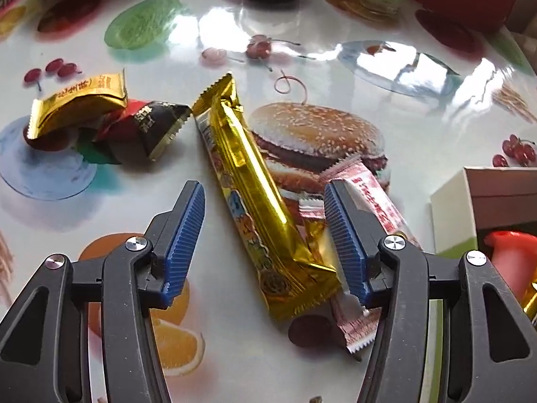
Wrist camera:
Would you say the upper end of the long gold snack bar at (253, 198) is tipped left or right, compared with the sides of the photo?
Left.
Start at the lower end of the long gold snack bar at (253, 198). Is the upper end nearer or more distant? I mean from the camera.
More distant.
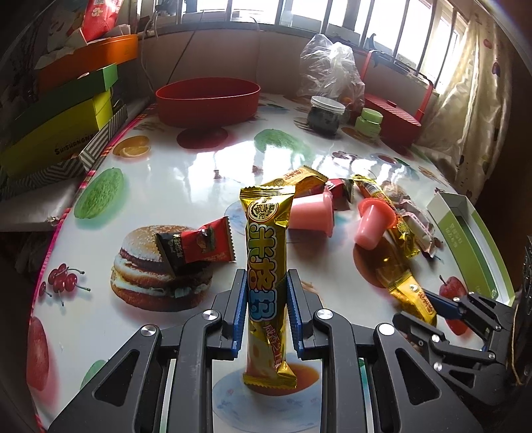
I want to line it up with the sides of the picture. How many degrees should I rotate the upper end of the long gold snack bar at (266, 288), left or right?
Turn it 1 degree right.
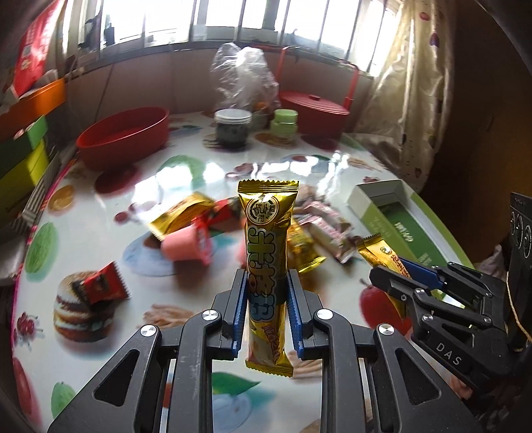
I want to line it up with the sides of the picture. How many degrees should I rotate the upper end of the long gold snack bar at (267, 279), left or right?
0 degrees.
